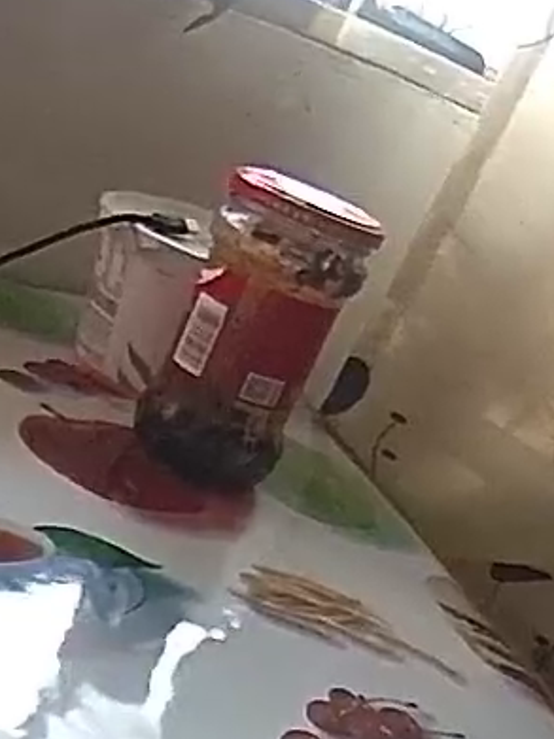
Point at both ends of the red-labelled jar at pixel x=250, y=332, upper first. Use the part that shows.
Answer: x=314, y=186 and x=187, y=480
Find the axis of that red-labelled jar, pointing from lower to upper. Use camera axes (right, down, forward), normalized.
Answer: x=0.39, y=-0.88, z=-0.25
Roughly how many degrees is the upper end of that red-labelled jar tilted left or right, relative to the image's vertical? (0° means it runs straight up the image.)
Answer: 23 deg right
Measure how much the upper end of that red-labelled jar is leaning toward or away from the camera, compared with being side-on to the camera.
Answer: 14 deg toward
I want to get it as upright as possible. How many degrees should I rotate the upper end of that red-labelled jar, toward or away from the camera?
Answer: turn it 2 deg toward the camera
